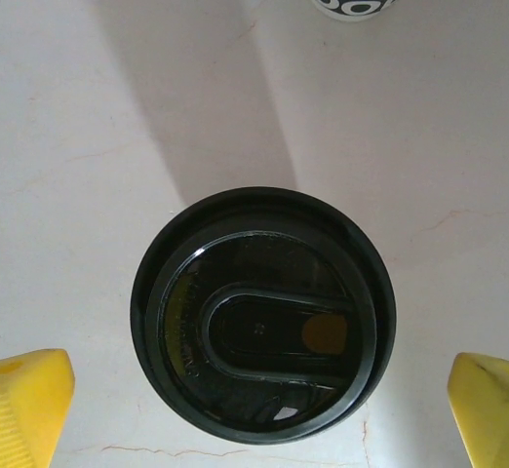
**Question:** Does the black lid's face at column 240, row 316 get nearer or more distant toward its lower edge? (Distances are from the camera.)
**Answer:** More distant

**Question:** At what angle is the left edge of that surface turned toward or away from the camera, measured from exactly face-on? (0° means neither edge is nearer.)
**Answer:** Away from the camera by 4°

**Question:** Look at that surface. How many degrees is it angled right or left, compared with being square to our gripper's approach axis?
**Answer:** Left by 2°

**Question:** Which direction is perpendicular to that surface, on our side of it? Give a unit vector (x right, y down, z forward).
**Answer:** (-0.04, 0.08, -1.00)

